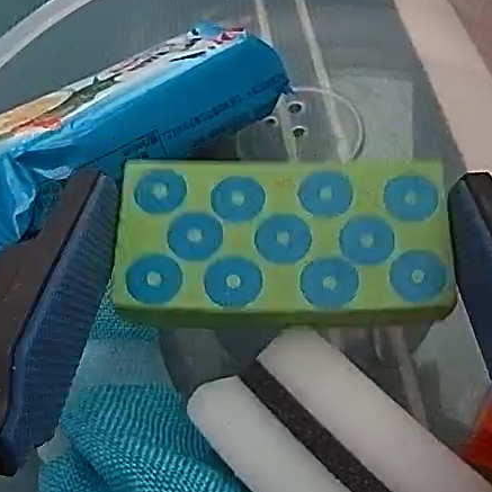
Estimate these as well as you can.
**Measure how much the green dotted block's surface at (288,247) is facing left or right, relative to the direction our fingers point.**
left by 4 degrees

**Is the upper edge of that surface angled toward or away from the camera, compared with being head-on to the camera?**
away

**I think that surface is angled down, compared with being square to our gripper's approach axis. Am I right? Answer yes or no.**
no

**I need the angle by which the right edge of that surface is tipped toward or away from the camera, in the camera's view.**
toward by 2 degrees

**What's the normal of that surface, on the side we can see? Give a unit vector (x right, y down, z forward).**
[-0.09, -0.16, -0.98]

